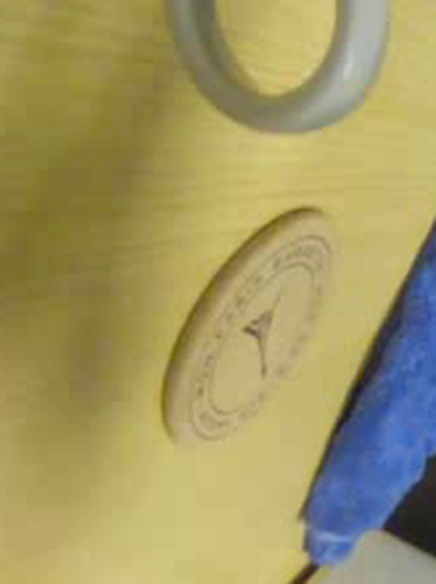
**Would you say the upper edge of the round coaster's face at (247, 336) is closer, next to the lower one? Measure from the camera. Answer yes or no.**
yes

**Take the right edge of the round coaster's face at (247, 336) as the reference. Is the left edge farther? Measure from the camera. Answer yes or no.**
no

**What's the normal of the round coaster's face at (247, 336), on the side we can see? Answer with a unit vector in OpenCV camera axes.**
x=0.76, y=0.46, z=-0.46

